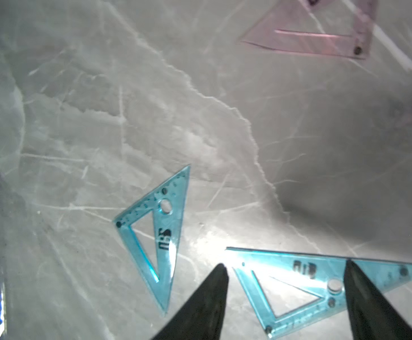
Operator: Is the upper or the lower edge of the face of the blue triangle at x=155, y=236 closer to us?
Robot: upper
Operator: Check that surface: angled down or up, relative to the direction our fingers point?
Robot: up
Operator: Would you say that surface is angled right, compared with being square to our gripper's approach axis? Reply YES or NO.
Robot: NO
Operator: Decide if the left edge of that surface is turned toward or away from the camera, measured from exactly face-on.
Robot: away
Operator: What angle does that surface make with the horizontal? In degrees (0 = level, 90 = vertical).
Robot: 0°
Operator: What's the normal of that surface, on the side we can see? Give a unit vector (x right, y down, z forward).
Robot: x=-0.51, y=0.09, z=-0.85
